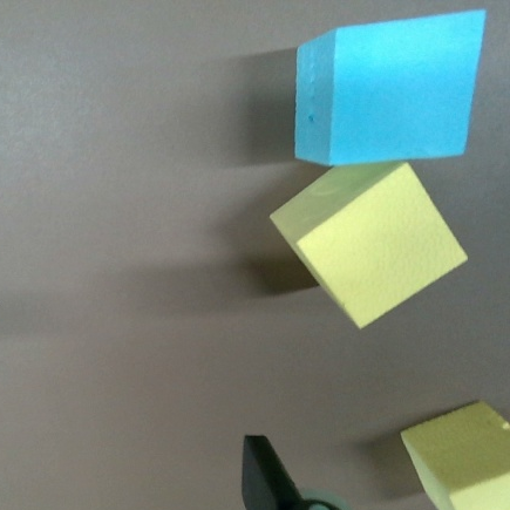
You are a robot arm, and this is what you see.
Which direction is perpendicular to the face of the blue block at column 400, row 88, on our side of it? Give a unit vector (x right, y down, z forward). [0.20, 0.30, -0.93]
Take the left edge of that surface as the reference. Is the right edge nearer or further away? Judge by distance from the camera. Further away.
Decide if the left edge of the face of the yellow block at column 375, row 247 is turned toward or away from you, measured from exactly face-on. Toward.
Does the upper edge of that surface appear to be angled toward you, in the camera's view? Yep.
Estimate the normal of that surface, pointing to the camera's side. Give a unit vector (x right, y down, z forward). [0.17, 0.27, -0.95]
